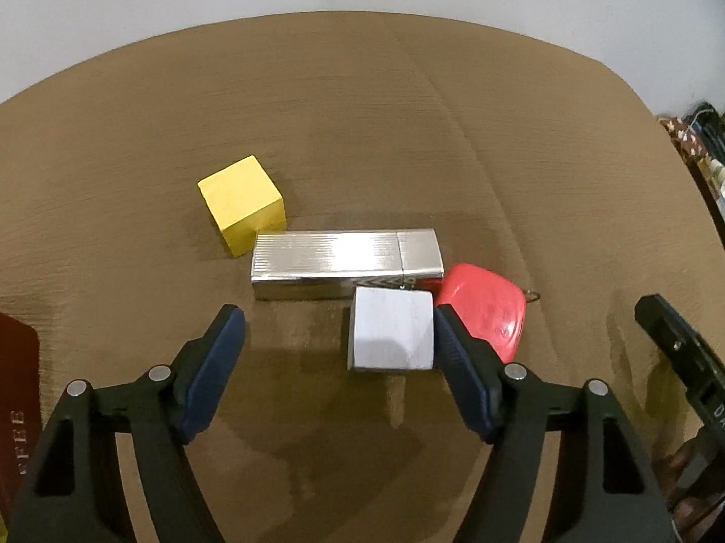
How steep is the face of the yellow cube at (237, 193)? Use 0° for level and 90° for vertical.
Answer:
3 degrees
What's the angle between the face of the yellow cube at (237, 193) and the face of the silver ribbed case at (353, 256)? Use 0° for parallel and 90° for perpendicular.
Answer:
9 degrees
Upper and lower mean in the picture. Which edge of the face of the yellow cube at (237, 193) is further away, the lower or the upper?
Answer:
upper
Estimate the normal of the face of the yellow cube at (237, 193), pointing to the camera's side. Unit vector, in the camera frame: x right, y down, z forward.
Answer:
[0.17, -0.34, -0.93]
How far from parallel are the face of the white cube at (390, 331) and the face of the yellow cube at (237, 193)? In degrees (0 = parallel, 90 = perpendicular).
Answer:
2 degrees
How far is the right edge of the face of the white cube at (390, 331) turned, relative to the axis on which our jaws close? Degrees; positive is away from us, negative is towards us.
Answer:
3
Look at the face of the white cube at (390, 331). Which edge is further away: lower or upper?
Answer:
upper
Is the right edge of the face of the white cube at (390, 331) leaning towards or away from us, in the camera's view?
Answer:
away
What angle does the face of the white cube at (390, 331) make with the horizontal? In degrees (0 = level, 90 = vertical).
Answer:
1 degree
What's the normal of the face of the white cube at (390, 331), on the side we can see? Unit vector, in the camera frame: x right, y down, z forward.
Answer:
[0.13, -0.35, -0.93]
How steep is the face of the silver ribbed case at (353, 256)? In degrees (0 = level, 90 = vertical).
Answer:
7 degrees
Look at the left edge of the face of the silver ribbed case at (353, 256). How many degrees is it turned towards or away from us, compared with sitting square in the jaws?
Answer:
1 degree towards
